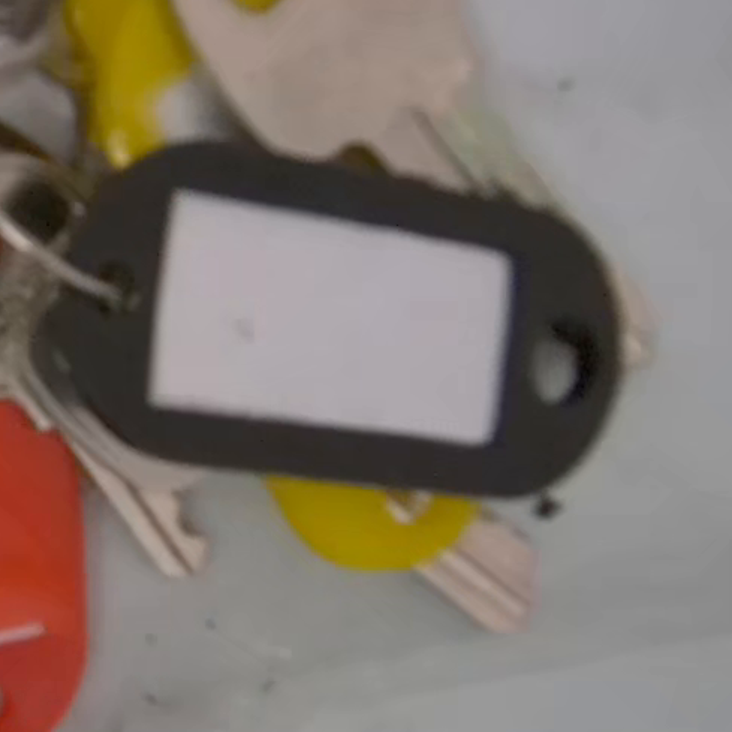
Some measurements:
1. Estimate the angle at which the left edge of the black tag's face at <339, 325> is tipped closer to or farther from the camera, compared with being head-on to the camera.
32 deg closer
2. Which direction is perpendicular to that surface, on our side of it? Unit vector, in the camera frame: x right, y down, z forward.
x=0.55, y=0.02, z=-0.83
